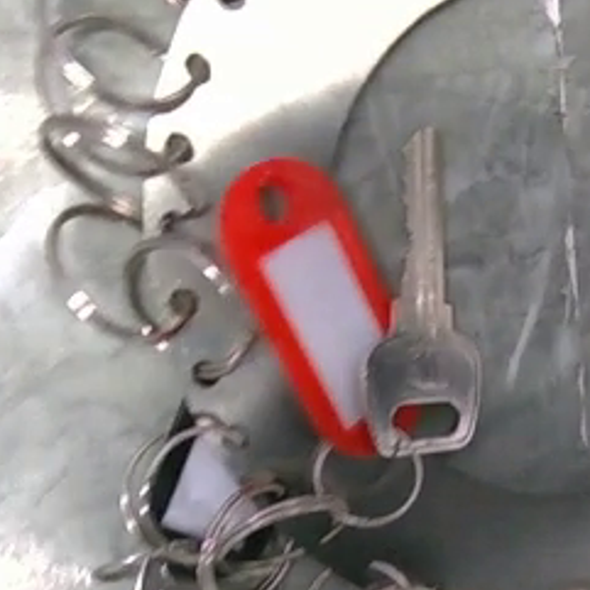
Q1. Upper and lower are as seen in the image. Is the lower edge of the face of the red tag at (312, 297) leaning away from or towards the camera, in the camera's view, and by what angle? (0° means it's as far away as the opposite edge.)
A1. towards the camera by 3 deg

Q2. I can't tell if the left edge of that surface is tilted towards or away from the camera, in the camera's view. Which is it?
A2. towards the camera

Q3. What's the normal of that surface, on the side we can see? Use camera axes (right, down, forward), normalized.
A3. (0.46, -0.05, -0.89)

